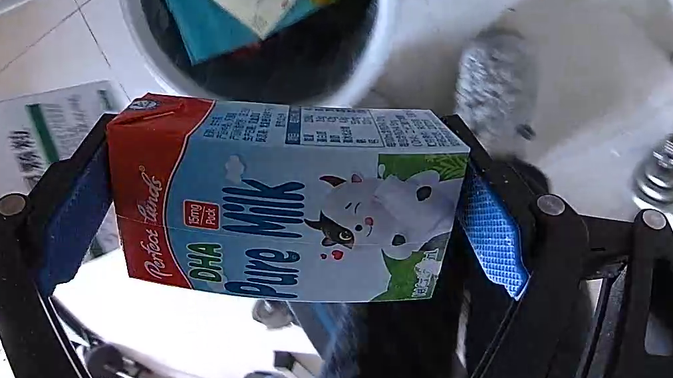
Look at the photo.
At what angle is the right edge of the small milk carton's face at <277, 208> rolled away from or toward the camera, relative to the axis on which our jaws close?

Toward by 4°.

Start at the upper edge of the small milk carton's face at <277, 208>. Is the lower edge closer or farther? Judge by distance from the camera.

Farther.

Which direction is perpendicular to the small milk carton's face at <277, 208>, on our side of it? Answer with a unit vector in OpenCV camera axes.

(0.07, 0.46, -0.88)

